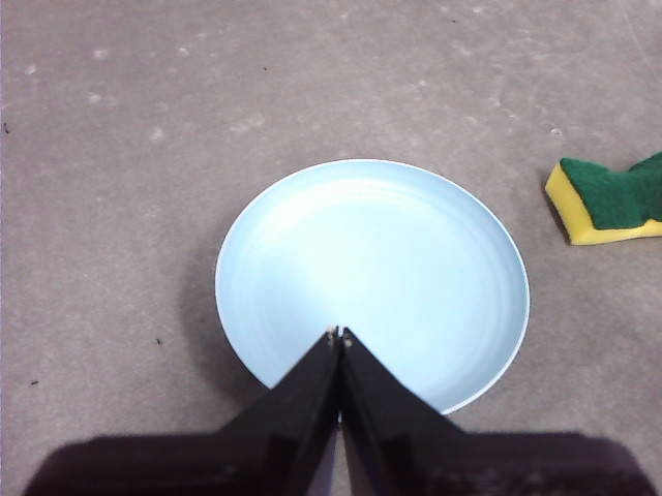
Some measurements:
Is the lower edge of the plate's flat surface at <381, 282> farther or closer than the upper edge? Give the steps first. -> Normal (right, down, forward): (0.01, -0.56, -0.83)
Result: Closer
